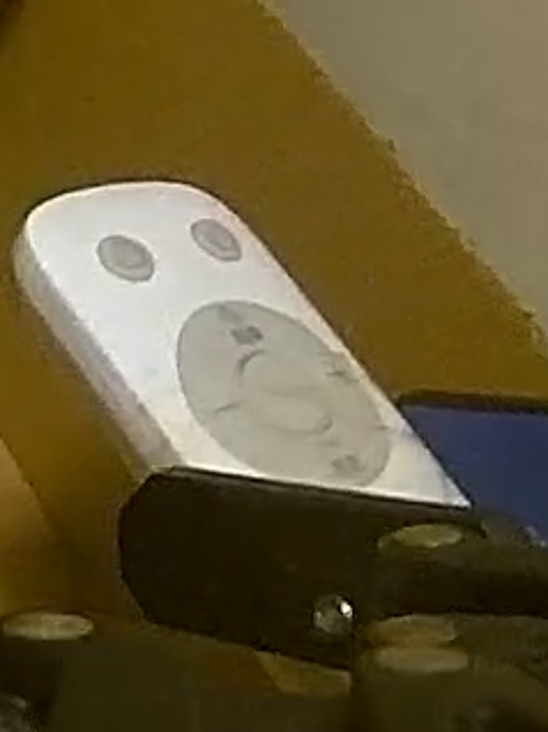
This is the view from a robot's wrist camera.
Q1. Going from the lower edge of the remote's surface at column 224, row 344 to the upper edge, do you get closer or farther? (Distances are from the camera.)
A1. farther

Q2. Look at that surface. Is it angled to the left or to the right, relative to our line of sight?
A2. right

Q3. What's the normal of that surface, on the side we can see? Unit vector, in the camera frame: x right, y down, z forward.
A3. (0.44, -0.65, -0.63)

